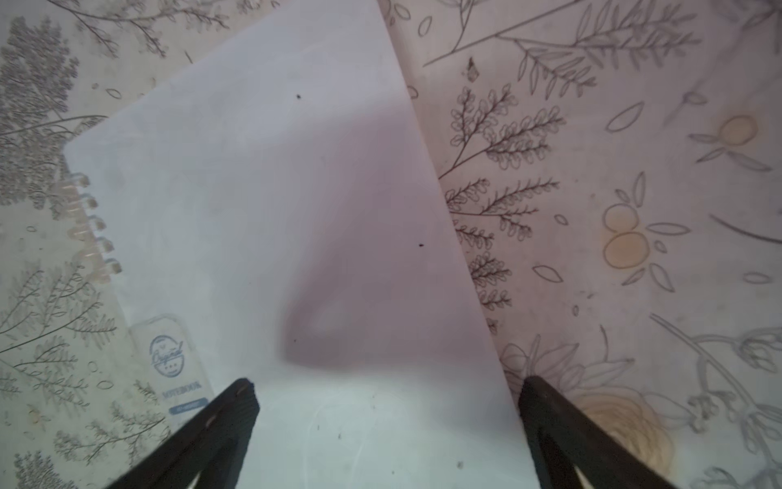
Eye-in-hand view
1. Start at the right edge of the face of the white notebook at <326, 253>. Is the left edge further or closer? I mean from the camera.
Further
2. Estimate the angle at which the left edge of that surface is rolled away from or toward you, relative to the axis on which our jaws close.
10° away from me
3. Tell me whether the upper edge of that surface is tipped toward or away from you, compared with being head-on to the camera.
Toward me
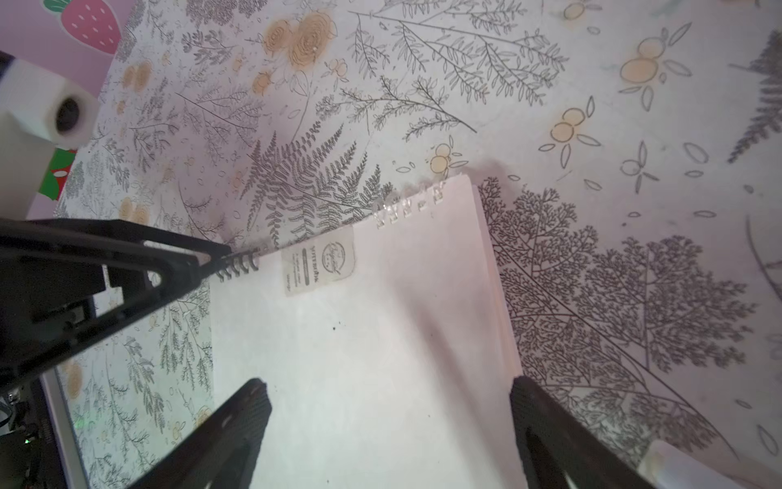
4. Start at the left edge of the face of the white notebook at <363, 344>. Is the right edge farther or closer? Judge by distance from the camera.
Closer
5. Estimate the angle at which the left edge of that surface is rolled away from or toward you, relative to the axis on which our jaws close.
27° away from me
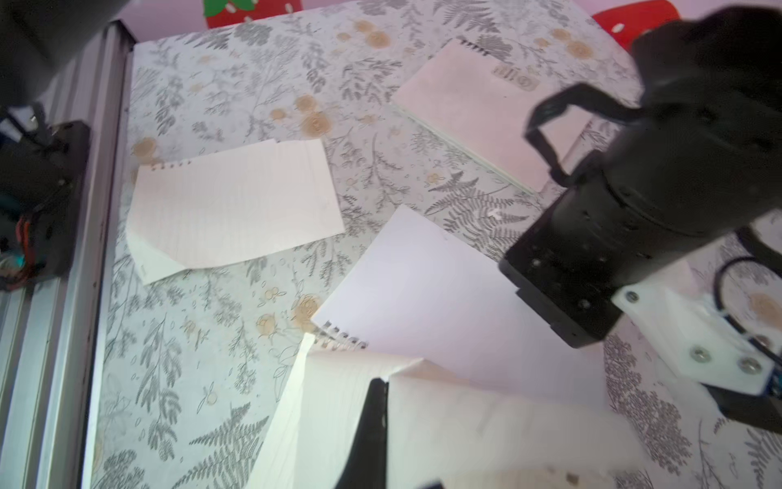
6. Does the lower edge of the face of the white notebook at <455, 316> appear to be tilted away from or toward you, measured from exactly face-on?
Toward me
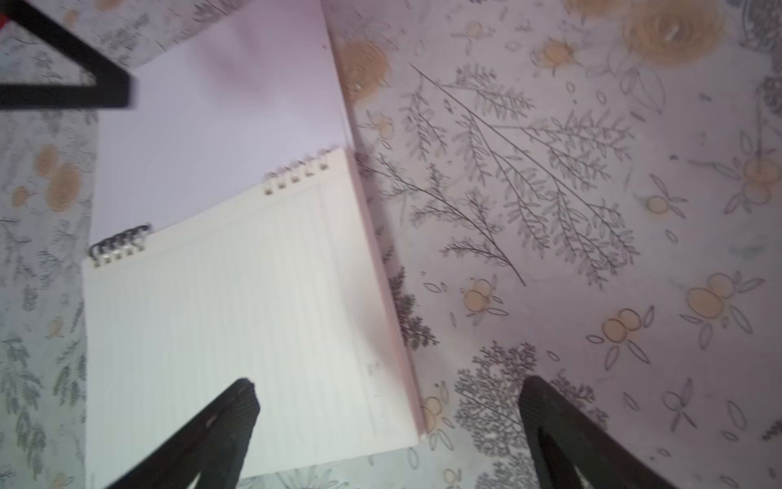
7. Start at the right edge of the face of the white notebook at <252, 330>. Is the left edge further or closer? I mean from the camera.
Further
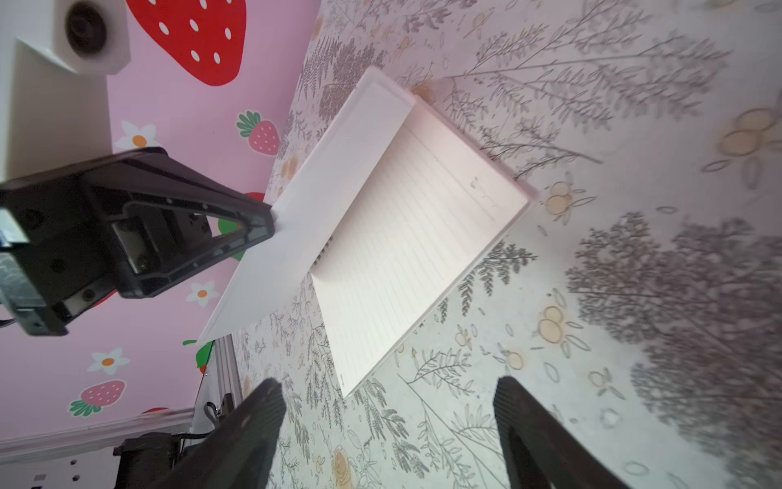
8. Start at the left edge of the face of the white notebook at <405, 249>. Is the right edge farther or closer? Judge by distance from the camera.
Closer
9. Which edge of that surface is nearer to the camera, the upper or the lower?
The lower edge
